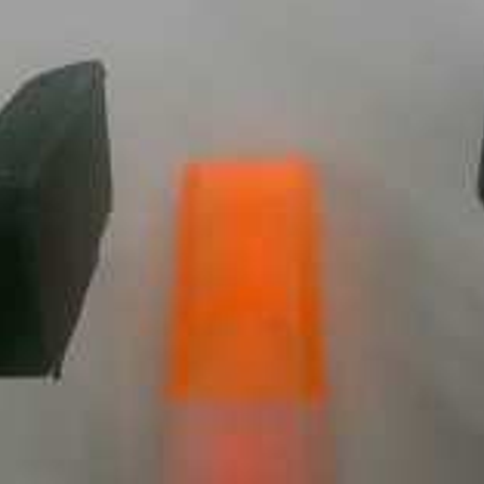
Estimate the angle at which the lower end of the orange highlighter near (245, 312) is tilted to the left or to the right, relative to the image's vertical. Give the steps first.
Ends: lower (242, 483); upper (247, 161)
Result: 1° left
